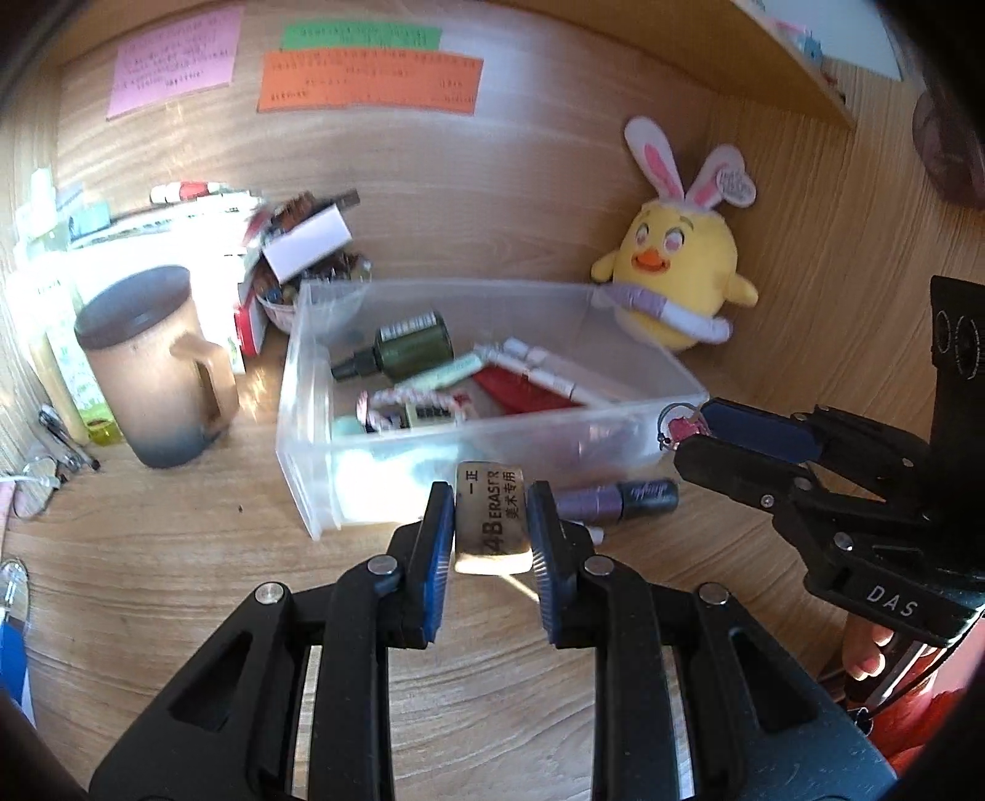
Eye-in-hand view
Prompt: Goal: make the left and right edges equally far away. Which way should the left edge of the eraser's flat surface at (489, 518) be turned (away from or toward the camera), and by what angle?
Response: Turn it 1° toward the camera.

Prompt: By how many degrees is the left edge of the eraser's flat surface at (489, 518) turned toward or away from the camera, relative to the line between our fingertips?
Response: 1° away.

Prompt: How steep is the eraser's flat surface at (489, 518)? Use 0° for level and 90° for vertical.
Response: 10°.

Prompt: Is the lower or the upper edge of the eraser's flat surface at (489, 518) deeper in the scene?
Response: Upper.

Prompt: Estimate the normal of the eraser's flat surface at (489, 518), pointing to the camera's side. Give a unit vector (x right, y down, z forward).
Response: x=-0.01, y=-0.73, z=-0.68

